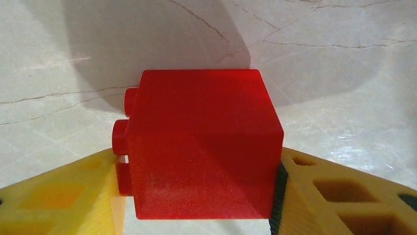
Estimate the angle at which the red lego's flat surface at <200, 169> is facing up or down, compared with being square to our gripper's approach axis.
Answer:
up by 4°
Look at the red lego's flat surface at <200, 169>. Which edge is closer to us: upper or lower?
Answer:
the upper edge
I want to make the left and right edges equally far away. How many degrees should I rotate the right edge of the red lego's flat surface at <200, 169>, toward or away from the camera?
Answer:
turn it toward the camera by 2°
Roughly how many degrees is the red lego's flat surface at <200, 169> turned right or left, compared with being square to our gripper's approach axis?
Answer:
right by 1°
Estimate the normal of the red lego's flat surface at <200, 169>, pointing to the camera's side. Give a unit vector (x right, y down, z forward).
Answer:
(0.05, 0.57, -0.82)
